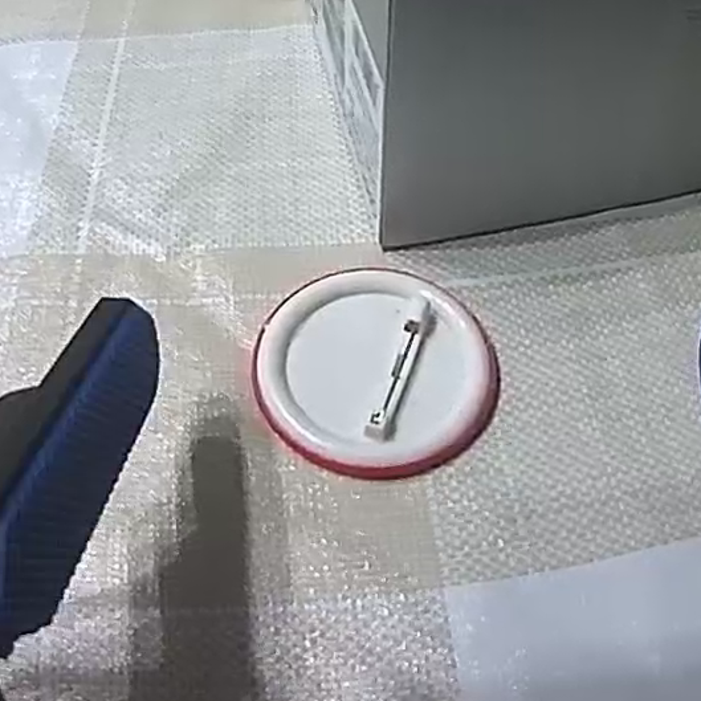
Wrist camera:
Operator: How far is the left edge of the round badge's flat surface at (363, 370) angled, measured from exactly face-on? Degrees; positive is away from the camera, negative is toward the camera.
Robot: -1
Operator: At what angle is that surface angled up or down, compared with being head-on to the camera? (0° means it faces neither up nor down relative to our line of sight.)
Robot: 30° up
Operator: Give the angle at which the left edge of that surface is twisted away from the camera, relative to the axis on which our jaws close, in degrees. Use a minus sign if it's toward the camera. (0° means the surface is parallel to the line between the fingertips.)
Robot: -3
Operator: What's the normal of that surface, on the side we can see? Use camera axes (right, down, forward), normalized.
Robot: x=0.00, y=-0.51, z=-0.86
